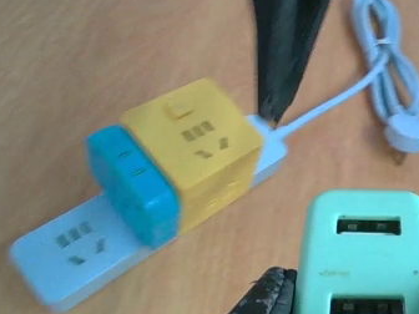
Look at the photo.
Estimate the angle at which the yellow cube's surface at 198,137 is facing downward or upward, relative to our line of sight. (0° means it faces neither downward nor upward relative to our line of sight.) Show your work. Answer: Normal (right, down, forward): (0.11, -0.53, -0.84)
Result: 34° upward
